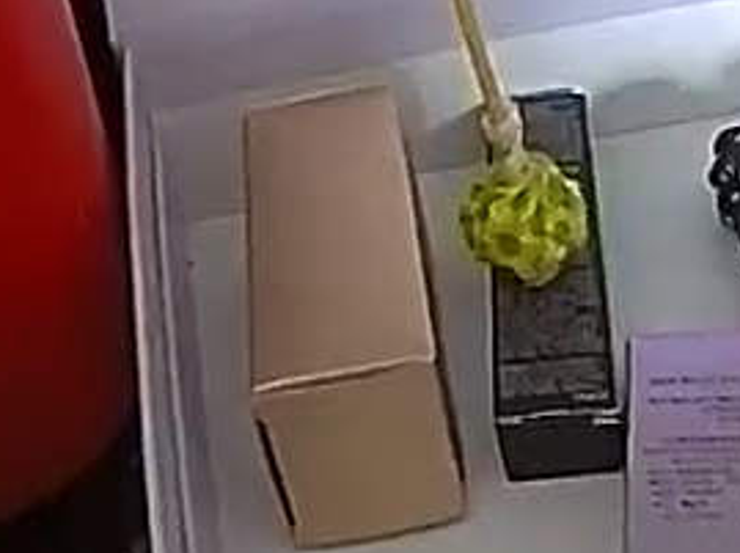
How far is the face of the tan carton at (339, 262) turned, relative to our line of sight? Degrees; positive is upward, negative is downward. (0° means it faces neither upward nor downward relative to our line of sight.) 52
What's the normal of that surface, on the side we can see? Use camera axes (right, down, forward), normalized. (-0.15, -0.77, -0.62)
